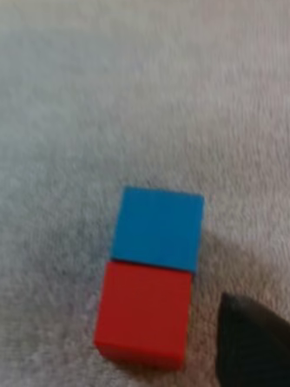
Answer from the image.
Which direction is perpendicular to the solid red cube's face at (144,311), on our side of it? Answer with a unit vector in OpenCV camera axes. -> x=-0.02, y=-0.47, z=-0.88
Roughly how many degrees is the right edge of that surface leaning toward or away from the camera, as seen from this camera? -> 1° toward the camera
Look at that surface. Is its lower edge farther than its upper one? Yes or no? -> no
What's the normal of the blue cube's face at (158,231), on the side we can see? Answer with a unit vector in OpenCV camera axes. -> x=-0.01, y=-0.48, z=-0.88
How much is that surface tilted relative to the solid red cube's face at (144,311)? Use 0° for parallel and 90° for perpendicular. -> 1°
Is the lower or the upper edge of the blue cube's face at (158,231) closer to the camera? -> the lower edge
